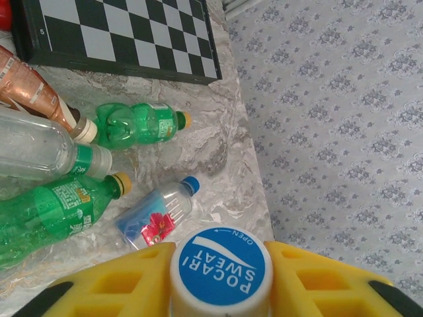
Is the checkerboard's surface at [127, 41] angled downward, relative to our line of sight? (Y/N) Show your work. Normal (right, down, forward): [0.79, -0.15, -0.60]
Result: N
